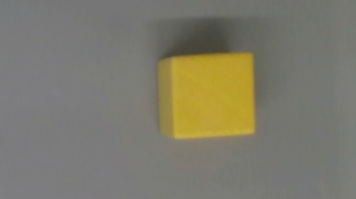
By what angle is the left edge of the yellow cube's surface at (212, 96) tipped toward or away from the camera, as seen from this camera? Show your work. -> Normal (right, down, forward): (0.19, -0.01, -0.98)
Result: 13° toward the camera
